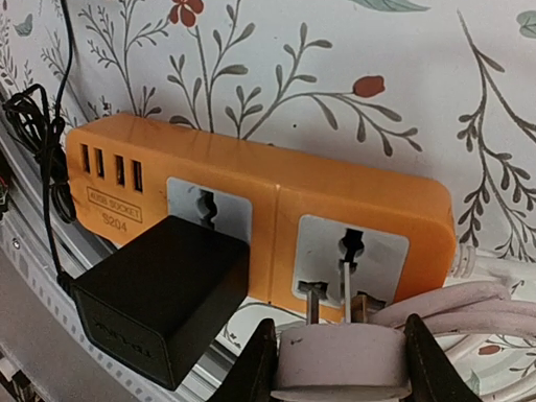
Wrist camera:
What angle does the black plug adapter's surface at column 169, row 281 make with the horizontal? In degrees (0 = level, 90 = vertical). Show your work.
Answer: Normal (right, down, forward): x=0.13, y=-0.88, z=-0.46
Up: x=-0.39, y=0.38, z=-0.84
Result: 90°
